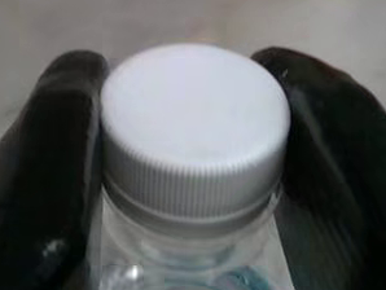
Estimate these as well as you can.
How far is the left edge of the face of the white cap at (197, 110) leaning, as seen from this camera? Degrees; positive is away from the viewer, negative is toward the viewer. -7
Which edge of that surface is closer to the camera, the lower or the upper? lower
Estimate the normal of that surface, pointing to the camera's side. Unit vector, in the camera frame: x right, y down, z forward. [0.09, -0.66, -0.74]
